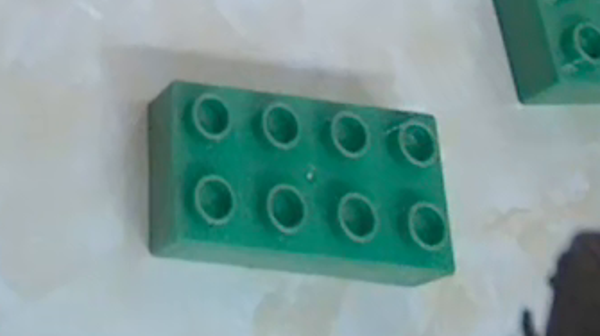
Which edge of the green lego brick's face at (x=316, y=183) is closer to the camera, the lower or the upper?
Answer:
lower
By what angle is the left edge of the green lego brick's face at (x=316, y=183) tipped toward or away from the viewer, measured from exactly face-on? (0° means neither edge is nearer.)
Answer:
toward by 22°
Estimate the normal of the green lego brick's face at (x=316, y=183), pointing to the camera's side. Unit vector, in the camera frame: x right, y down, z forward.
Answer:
x=0.35, y=-0.23, z=-0.91
